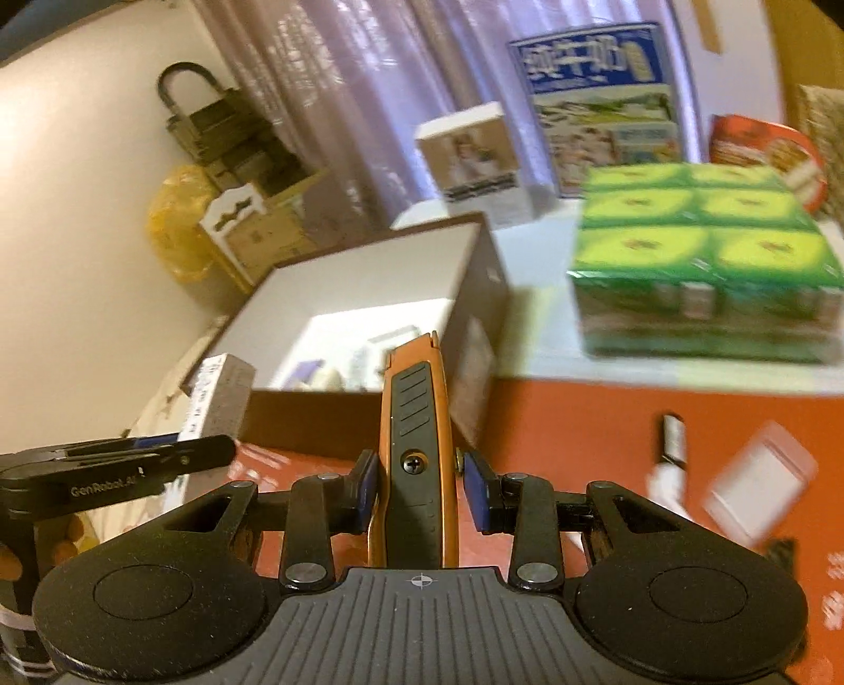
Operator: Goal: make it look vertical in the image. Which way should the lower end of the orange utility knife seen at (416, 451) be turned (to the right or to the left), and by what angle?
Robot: Turn it to the right by 1 deg.
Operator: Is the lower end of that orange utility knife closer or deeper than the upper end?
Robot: Closer.
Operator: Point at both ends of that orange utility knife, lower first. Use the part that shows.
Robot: (414, 569) and (418, 331)
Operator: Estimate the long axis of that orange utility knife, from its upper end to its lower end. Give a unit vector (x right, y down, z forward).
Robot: (-0.01, 0.63, -0.78)
